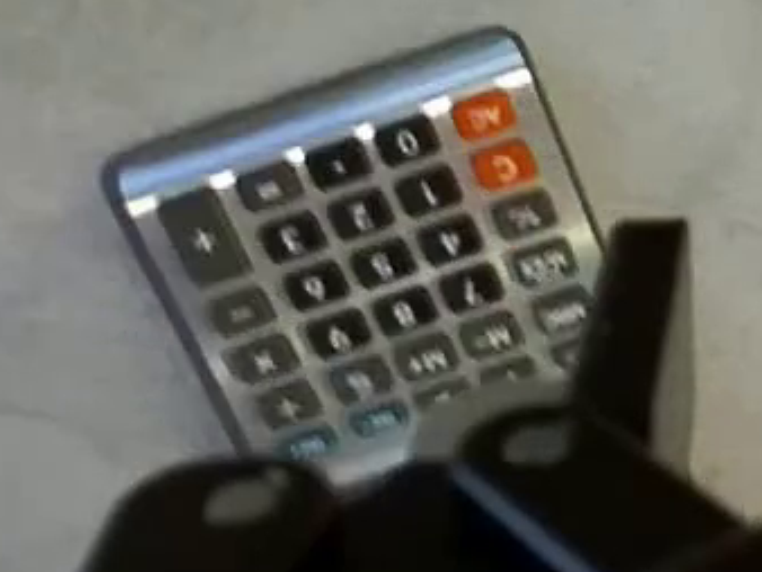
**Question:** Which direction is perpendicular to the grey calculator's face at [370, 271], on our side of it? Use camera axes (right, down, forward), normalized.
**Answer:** x=-0.03, y=0.45, z=-0.89

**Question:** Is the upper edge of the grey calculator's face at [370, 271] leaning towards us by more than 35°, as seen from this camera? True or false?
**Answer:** false

